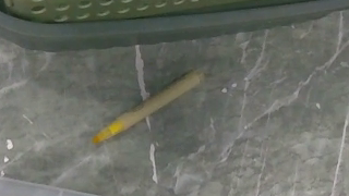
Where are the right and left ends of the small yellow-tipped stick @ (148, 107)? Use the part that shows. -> (203, 73) and (93, 142)
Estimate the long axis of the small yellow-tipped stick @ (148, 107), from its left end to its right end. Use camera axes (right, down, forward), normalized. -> (0.79, -0.48, 0.38)
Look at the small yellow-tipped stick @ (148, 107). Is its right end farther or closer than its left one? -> farther
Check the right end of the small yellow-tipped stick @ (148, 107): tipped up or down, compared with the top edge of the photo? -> up
